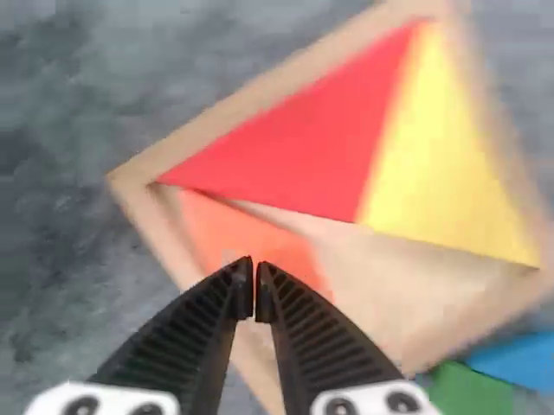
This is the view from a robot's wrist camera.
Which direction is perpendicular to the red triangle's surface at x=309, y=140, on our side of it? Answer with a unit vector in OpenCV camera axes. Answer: [0.01, 0.13, -0.99]
